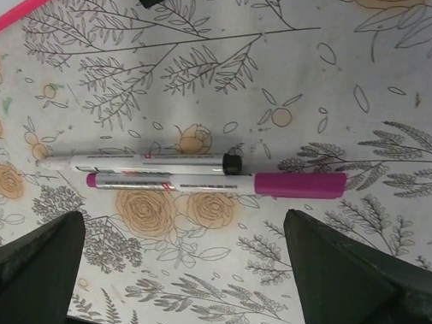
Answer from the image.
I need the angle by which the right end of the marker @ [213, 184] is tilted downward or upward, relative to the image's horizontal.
downward by 1°
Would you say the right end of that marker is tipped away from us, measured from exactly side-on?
no
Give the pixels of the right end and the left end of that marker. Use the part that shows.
[345, 187] and [86, 181]
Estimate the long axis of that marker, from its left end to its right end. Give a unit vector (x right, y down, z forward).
x=0.96, y=0.00, z=-0.29
